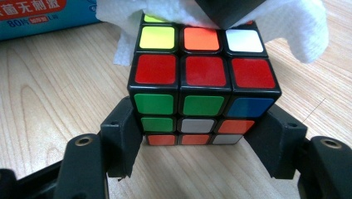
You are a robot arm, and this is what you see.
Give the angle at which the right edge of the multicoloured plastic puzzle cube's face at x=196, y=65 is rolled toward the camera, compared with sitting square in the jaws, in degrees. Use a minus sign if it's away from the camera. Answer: -1
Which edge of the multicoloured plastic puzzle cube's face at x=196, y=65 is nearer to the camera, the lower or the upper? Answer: lower
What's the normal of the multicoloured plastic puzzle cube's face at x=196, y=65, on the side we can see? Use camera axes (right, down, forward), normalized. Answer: (0.04, -0.51, -0.86)
